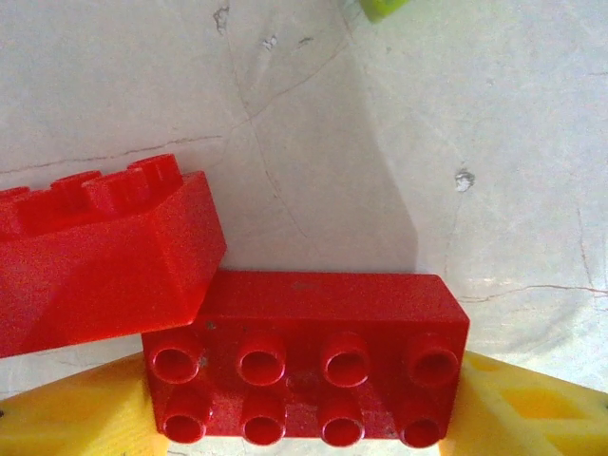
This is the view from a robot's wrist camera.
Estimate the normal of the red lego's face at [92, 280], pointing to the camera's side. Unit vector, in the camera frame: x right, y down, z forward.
(0.05, 0.34, -0.94)
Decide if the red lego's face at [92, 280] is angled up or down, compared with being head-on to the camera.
down
